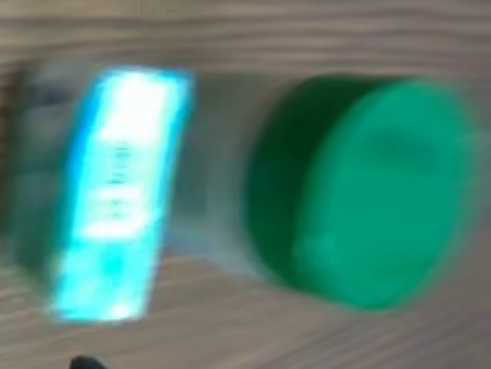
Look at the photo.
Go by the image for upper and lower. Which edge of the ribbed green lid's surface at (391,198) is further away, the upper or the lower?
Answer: the lower edge
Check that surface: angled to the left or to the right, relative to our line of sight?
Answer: to the right
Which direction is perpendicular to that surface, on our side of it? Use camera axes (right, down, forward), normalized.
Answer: x=0.77, y=0.18, z=-0.62
